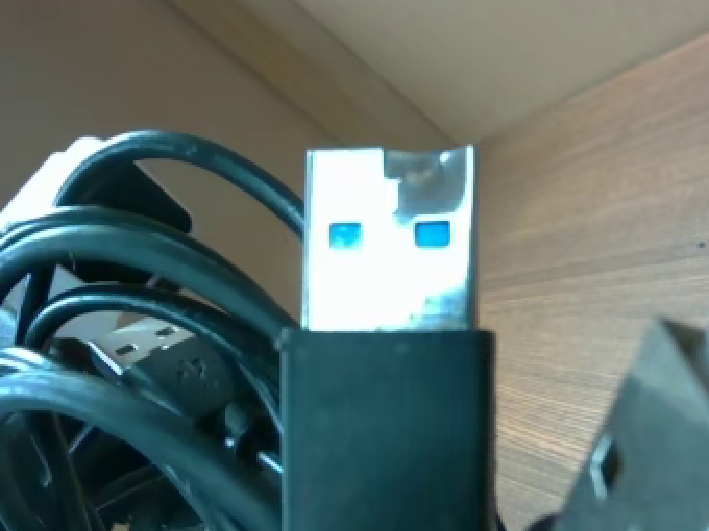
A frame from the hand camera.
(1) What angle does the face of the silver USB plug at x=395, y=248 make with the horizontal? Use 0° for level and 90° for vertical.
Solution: 64 degrees
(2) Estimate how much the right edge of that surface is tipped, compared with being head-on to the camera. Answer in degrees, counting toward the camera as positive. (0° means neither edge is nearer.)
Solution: 2
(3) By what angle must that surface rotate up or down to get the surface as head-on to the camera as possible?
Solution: turn it 18 degrees down
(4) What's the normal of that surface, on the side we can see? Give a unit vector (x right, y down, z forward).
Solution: [-0.09, -0.29, -0.95]
